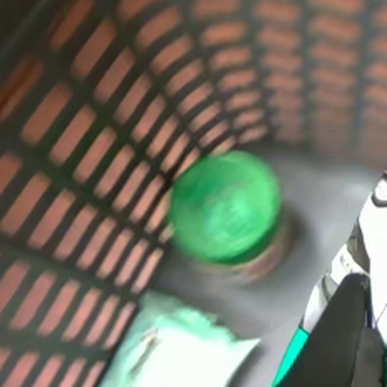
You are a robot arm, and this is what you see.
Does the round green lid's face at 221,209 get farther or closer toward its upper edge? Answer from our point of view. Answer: Farther.
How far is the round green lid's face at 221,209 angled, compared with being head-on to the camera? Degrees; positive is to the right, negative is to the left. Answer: -15
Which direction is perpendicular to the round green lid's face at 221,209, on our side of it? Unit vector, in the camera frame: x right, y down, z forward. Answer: [-0.29, -0.26, -0.92]
